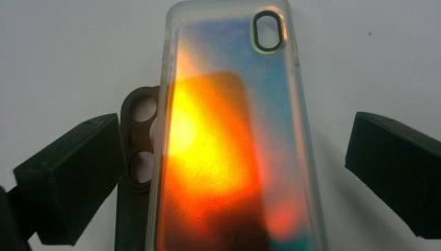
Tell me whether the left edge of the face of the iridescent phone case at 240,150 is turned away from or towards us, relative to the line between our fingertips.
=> away from us
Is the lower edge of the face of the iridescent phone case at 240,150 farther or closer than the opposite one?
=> closer
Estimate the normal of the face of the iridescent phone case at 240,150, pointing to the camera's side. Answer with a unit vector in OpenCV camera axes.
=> [-0.14, -0.34, -0.93]
